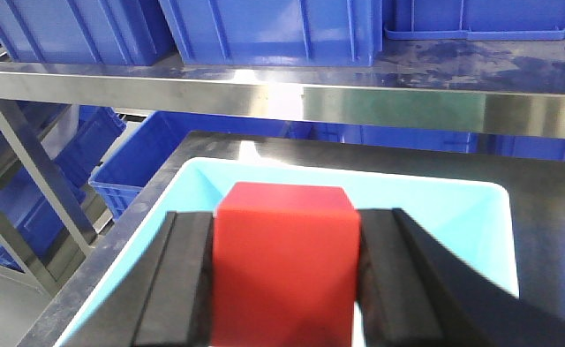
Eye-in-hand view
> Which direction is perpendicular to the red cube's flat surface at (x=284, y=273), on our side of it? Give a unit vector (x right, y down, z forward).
[0.00, 0.30, -0.96]
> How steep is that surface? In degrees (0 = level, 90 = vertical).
65 degrees.
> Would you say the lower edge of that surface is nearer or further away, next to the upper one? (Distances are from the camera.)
Further away.
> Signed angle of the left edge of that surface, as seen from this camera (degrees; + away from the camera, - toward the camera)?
0
